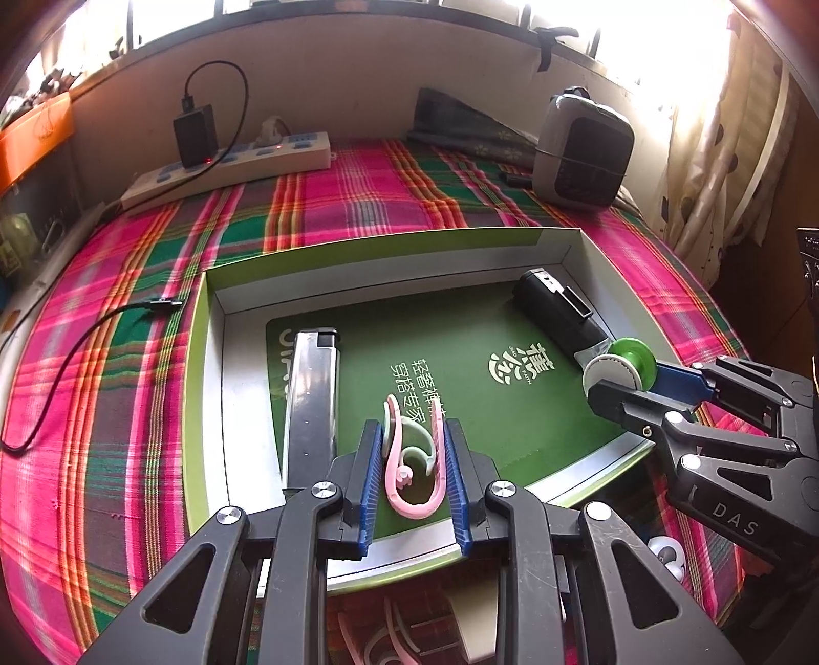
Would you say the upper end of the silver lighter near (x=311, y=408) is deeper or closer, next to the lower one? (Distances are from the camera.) Deeper.
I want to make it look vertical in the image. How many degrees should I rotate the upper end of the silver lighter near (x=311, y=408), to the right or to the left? Turn it to the left by 4°.
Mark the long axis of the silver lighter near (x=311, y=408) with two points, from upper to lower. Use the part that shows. (x=319, y=326) and (x=308, y=490)
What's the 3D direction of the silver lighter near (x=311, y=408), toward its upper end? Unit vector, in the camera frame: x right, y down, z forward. x=-0.07, y=-0.80, z=0.60
